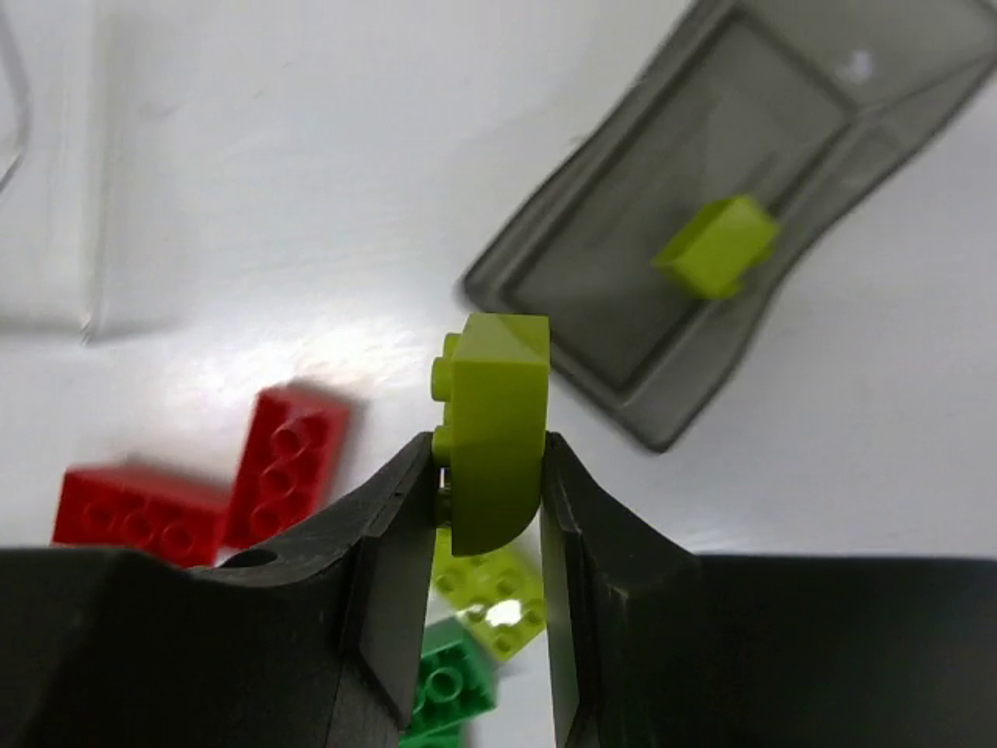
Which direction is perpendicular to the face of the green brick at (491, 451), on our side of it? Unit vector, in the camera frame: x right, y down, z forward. [0.01, 0.35, -0.94]
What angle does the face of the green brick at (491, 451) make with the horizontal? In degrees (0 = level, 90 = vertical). 15 degrees
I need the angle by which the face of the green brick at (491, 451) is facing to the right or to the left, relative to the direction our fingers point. to the right by 2 degrees
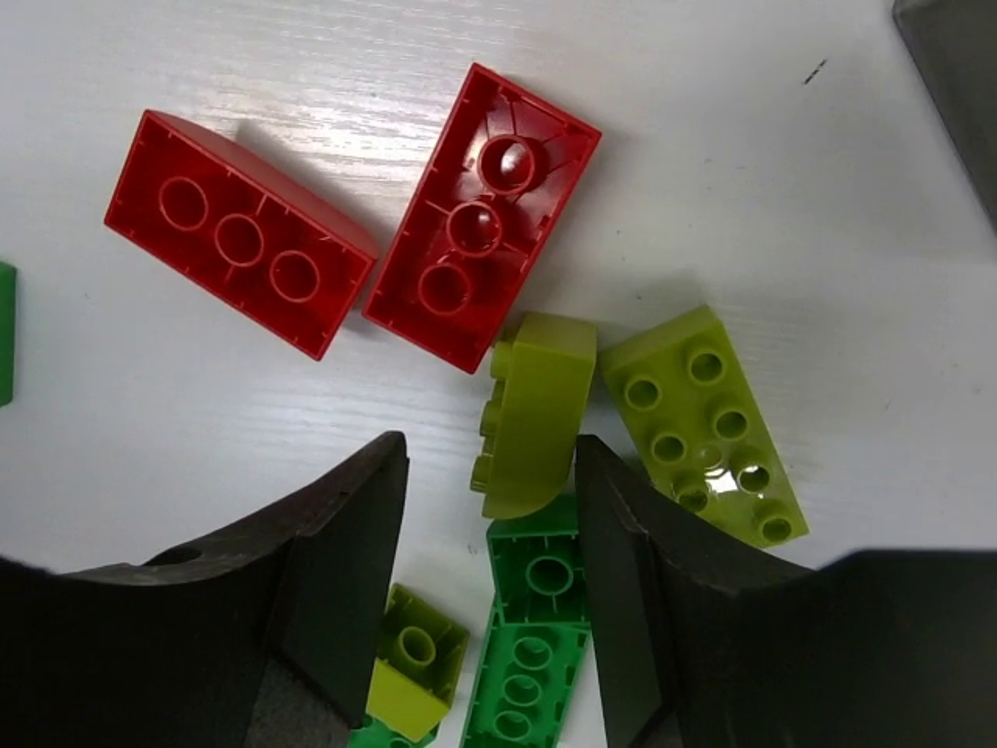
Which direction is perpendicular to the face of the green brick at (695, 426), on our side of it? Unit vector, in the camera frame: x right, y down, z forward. [-0.13, 0.28, -0.95]
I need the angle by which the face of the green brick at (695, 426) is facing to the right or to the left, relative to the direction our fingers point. to the left by 7 degrees
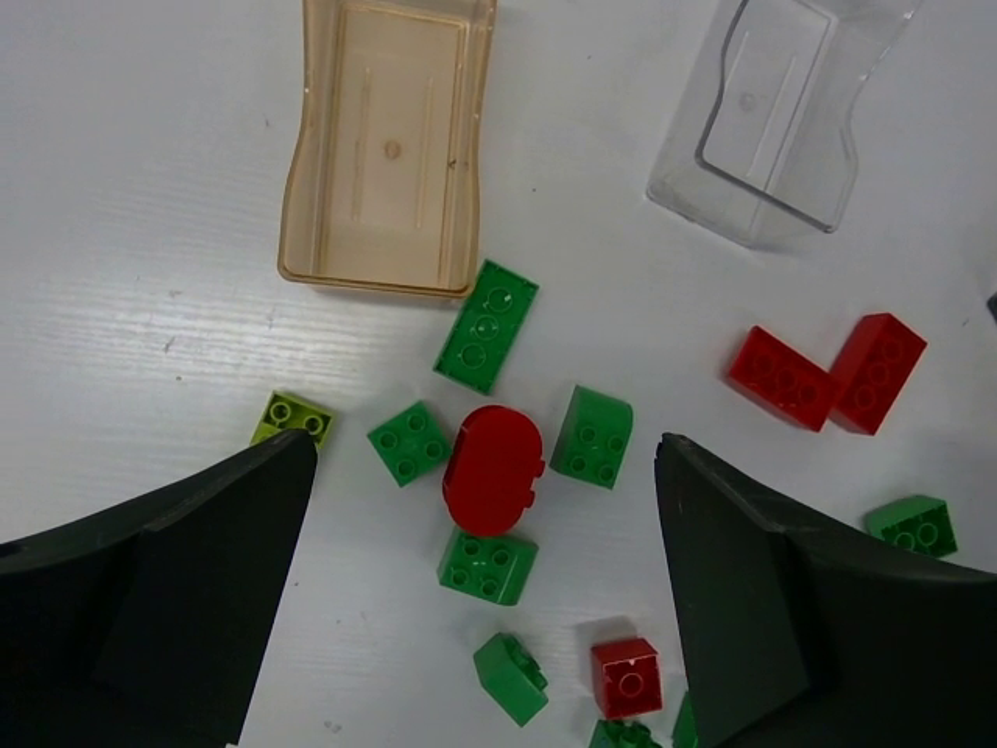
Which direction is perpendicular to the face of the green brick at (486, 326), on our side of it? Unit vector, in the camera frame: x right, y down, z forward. [0.19, 0.03, -0.98]
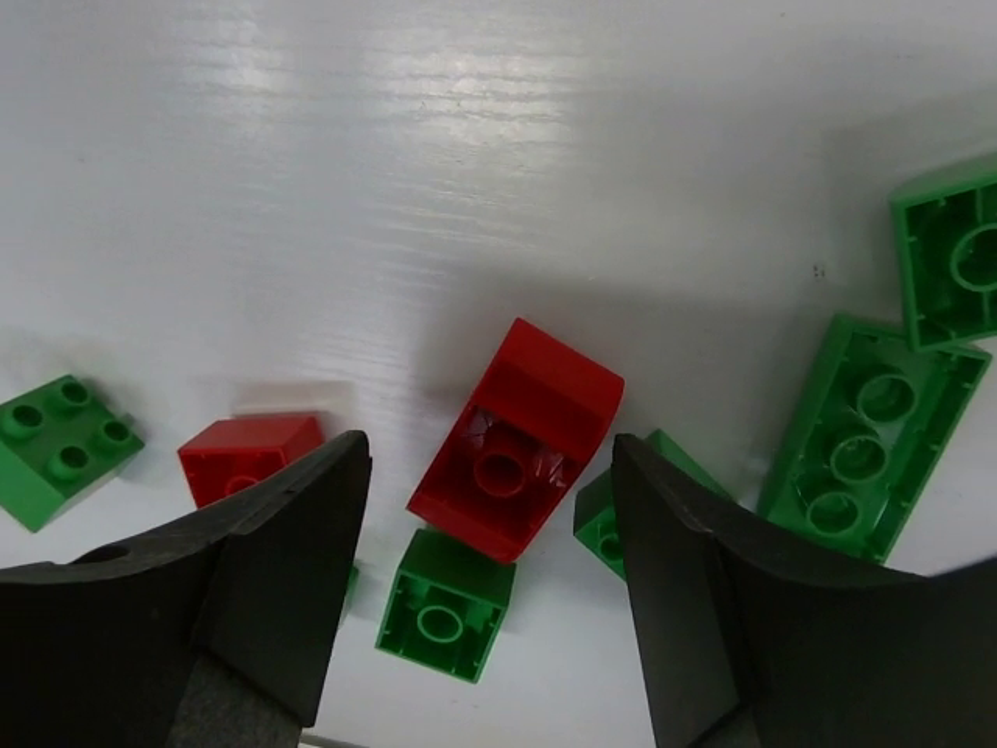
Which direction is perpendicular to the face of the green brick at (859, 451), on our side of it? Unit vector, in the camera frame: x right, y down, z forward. [-0.18, 0.37, -0.91]
